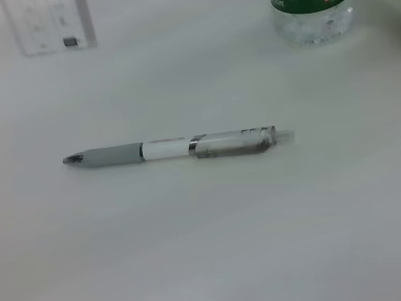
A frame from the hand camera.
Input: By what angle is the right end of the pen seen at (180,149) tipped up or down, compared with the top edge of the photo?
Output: up by 6 degrees
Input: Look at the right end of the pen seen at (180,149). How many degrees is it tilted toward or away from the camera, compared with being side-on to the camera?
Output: toward by 18 degrees
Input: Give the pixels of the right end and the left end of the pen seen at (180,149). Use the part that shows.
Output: (293,137) and (63,160)
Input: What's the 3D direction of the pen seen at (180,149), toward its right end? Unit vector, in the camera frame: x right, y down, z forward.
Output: x=0.96, y=-0.09, z=-0.27
